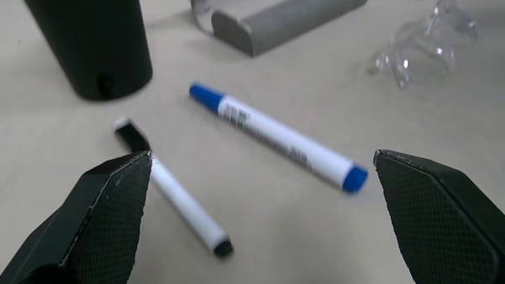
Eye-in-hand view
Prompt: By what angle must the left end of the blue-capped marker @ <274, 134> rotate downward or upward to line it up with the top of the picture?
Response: turn it downward by 30°

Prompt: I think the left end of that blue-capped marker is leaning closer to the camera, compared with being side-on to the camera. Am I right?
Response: nope

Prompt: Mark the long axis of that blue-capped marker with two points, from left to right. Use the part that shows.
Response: <191, 86> and <363, 185>

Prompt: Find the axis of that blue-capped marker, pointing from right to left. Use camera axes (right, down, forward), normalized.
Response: (-0.74, -0.46, 0.50)

